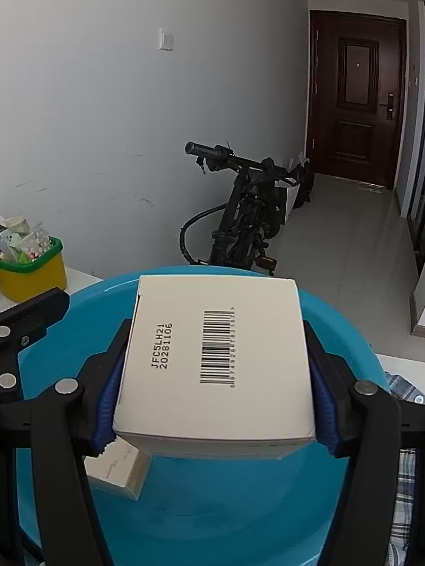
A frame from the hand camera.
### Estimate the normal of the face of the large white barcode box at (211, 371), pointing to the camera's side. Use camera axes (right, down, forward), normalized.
(0.01, -0.61, -0.80)

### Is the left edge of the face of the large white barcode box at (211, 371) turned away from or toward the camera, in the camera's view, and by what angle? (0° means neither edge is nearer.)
0 degrees

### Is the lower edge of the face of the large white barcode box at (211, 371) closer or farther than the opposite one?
closer

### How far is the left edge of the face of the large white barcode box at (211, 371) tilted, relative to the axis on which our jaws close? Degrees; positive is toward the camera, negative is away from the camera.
0

